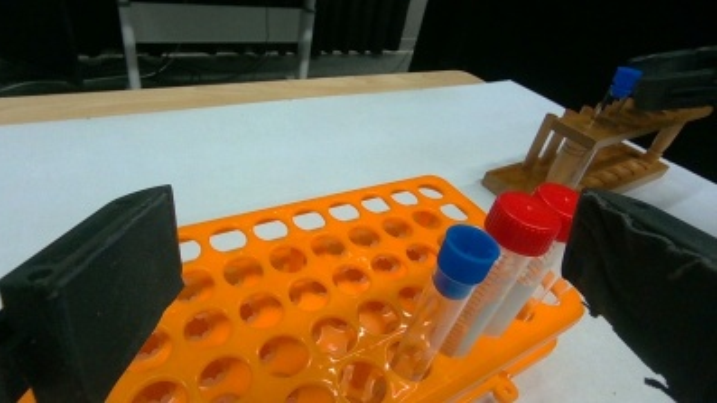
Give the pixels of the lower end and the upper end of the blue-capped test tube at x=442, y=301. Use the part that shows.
x=403, y=377 and x=478, y=228
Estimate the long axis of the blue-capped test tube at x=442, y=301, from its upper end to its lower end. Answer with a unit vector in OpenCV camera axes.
[-0.18, 0.76, 0.62]
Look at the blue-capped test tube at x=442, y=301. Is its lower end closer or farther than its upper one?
Farther
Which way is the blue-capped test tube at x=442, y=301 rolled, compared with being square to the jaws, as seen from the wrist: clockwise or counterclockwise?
CW
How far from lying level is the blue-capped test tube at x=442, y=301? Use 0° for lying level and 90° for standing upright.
89 degrees
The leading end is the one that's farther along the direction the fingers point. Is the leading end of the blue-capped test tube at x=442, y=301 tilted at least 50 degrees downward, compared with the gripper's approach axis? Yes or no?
Yes
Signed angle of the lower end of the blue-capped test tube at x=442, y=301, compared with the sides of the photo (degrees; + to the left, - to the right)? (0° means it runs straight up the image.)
27
